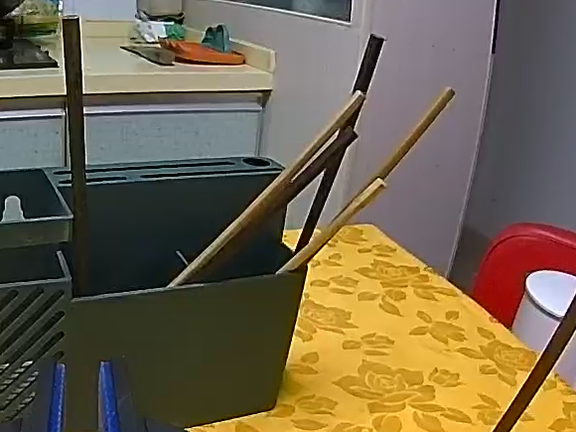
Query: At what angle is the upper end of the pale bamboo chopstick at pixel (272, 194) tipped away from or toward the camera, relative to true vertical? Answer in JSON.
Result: {"direction": "away", "degrees": 6}
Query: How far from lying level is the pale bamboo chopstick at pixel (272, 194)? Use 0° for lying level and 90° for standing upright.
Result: 53 degrees
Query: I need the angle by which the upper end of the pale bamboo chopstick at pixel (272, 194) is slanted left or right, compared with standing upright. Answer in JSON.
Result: {"direction": "right", "degrees": 36}
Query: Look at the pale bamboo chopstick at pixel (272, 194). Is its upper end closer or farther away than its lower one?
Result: closer
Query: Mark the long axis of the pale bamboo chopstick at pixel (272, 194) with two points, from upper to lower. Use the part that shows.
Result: (366, 95) and (174, 291)
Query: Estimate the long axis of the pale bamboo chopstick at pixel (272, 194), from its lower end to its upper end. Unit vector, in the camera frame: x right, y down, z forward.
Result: (0.70, -0.69, -0.19)
